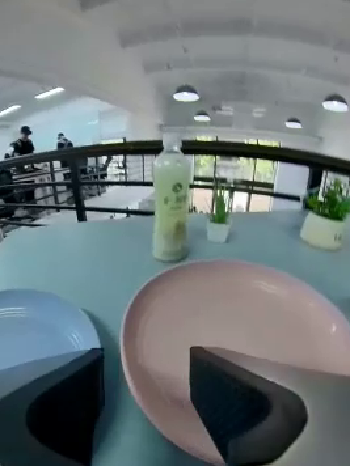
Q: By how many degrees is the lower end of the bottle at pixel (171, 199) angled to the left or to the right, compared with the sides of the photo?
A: Left by 2 degrees
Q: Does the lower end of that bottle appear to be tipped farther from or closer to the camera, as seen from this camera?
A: Farther
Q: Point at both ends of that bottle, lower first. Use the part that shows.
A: (168, 261) and (172, 134)
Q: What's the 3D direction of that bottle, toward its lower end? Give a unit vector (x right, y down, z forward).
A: (-0.05, 0.95, 0.32)
